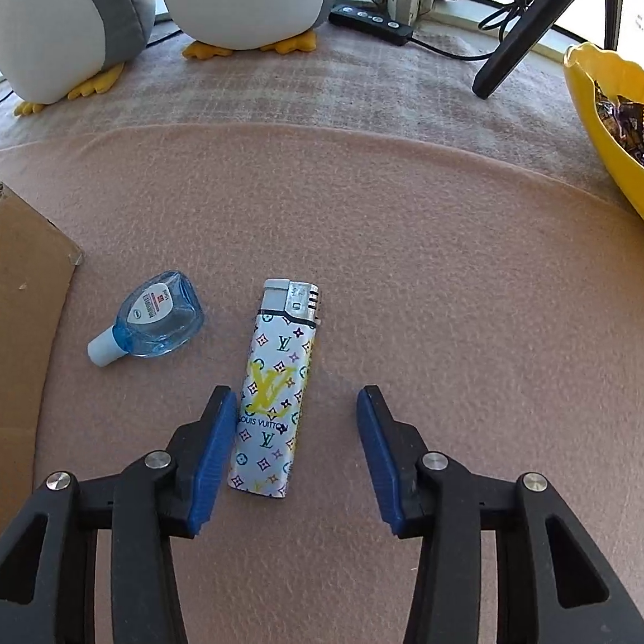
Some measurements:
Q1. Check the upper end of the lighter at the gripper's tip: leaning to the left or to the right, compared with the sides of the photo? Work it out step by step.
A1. Ends: upper [292, 280]; lower [257, 495]
Result: to the right

